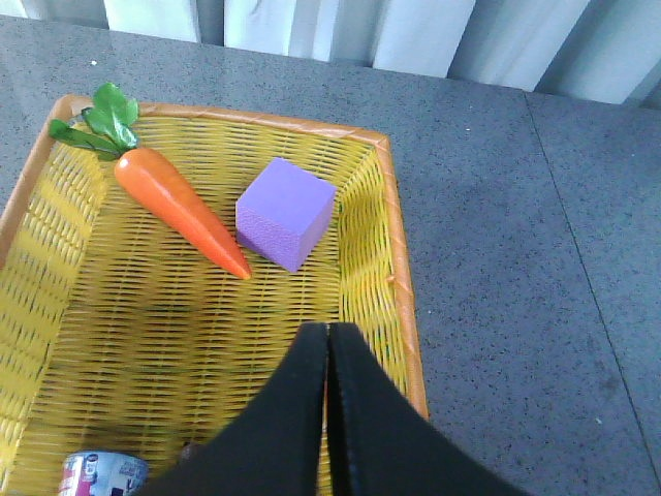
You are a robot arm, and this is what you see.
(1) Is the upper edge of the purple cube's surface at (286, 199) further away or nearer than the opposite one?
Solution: further away
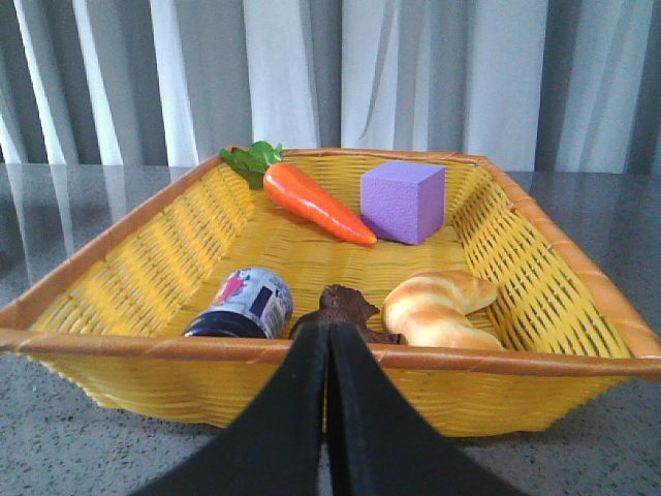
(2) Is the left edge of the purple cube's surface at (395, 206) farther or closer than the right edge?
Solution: farther
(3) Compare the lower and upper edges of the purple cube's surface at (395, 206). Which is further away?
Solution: lower
